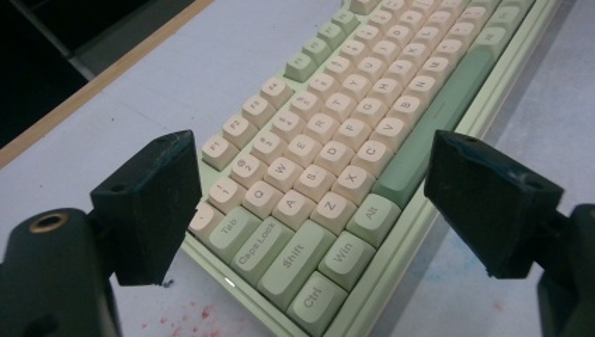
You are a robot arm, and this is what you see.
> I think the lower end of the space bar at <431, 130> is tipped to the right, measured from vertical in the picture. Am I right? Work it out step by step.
Ends: lower <384, 199>; upper <487, 50>
Result: Nope
